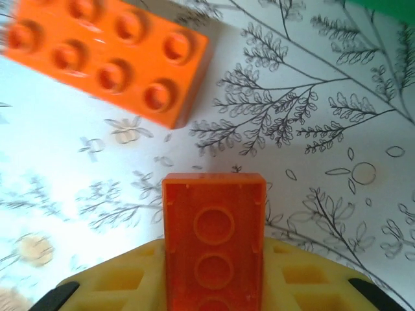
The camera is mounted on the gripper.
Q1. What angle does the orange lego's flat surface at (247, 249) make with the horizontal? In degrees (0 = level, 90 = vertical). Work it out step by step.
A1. Normal (right, down, forward): (-0.03, 0.05, -1.00)
Up: (-0.09, 0.14, -0.99)
Result: 6 deg

